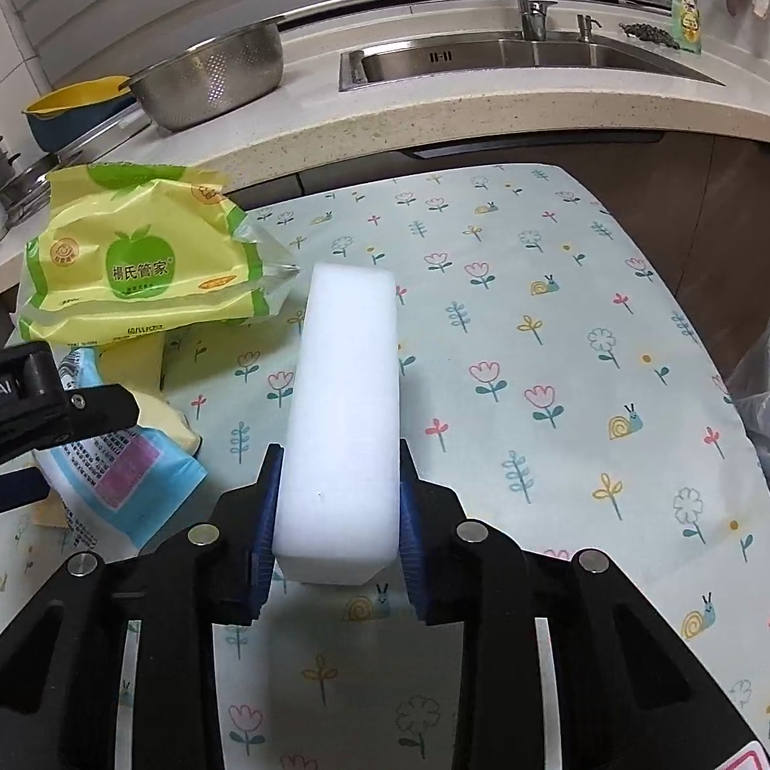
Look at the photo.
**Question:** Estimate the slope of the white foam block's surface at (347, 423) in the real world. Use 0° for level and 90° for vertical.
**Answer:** 20°

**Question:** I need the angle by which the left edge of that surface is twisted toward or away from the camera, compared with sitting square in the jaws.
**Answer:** toward by 2°

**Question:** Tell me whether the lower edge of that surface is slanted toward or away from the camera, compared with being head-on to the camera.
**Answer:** toward

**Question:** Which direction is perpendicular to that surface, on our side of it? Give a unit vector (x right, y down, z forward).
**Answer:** (0.14, -0.51, -0.85)

